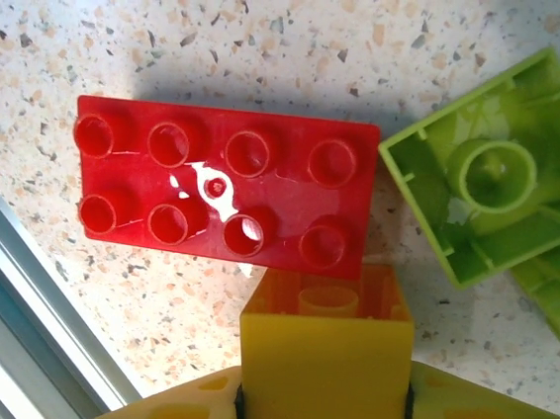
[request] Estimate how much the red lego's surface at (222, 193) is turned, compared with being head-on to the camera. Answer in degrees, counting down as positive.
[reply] 6
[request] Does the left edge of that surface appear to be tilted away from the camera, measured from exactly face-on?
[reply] Yep
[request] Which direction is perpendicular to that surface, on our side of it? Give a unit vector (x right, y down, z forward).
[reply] (-0.24, 0.13, -0.96)
